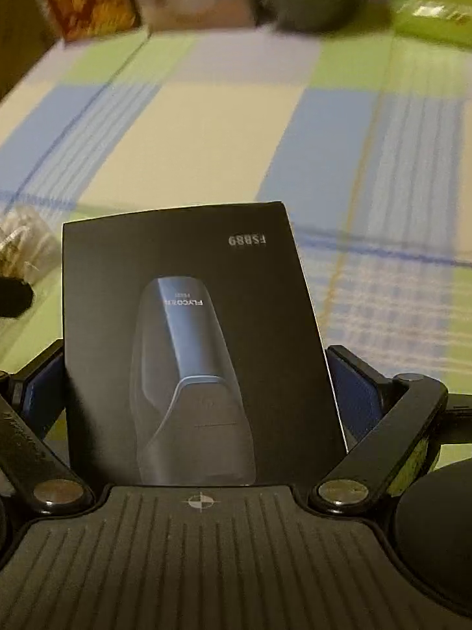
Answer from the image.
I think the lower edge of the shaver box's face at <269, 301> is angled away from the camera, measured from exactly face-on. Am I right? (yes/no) no
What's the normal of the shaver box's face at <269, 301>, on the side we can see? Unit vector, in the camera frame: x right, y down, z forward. [0.08, -0.38, -0.92]
